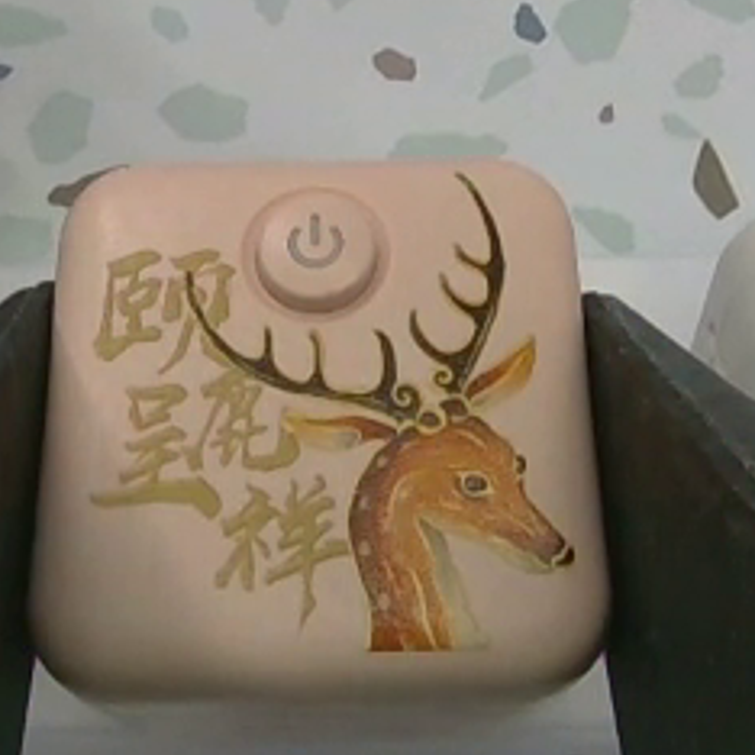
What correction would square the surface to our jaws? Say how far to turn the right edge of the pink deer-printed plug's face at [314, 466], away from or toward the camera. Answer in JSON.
{"turn": "none", "degrees": 0}
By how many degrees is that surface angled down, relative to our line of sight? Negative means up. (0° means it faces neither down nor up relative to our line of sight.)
-14
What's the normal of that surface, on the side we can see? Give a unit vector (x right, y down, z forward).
(0.02, -0.31, -0.95)
